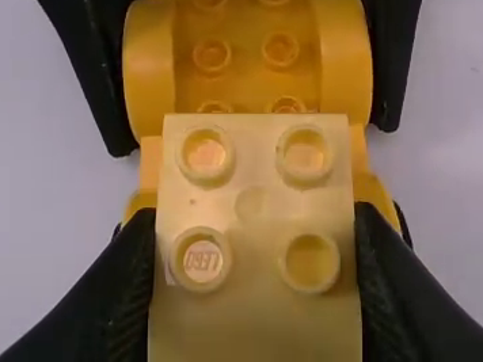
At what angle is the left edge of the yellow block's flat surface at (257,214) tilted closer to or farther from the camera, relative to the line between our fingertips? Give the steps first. Normal (right, down, forward): (-0.03, -0.14, -0.99)
Line between the fingertips: (1.00, -0.01, -0.03)
Result: 0°
